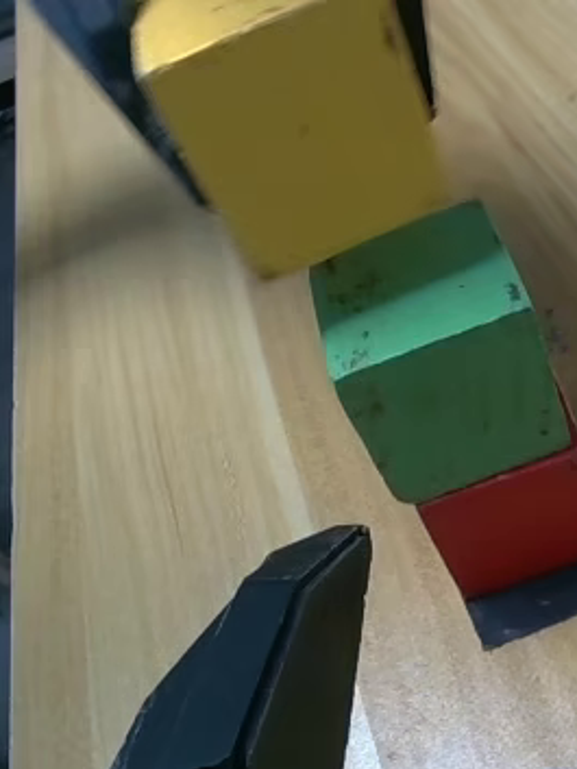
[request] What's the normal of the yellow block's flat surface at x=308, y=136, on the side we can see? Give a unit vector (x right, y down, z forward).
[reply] x=0.05, y=0.57, z=-0.82
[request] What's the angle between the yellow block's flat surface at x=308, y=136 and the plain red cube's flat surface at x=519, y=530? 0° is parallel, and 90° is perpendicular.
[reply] 1 degree
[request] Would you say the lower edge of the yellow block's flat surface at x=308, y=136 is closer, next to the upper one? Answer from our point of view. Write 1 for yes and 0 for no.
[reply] 0
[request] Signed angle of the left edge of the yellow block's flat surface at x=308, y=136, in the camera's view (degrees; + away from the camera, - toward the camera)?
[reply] -4
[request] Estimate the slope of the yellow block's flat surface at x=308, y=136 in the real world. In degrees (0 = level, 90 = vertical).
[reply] 86 degrees
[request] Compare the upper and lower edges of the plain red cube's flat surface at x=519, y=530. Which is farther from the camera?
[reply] the lower edge
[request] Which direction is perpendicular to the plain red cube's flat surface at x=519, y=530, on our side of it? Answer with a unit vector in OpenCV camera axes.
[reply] x=0.05, y=0.59, z=-0.81
